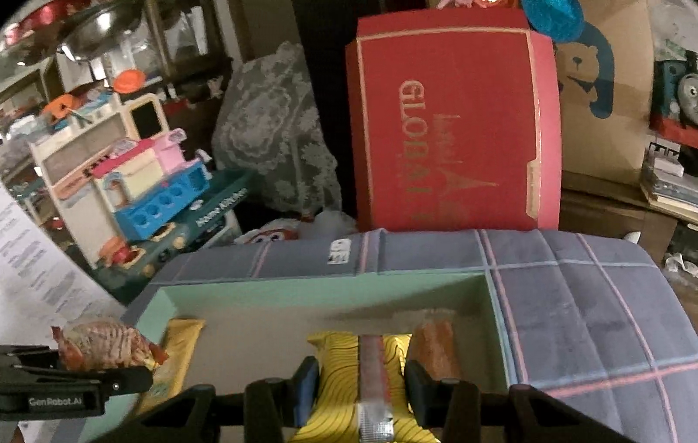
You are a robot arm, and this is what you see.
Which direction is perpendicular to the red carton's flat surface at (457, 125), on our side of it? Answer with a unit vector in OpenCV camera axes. [-0.36, 0.24, -0.90]
